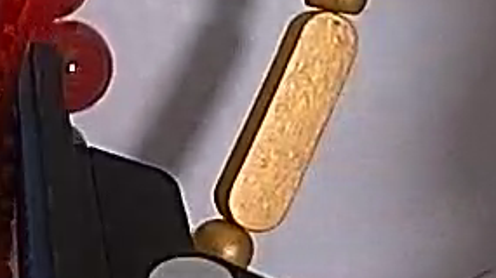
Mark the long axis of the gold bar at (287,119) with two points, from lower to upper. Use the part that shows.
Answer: (240,227) and (331,10)
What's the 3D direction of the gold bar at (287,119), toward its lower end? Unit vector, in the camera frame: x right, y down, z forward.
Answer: [-0.38, 0.92, -0.03]
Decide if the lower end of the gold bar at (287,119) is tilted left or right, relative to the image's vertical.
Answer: left
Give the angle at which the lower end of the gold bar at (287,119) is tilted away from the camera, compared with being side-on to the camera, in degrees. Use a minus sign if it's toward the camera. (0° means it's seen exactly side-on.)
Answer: -3
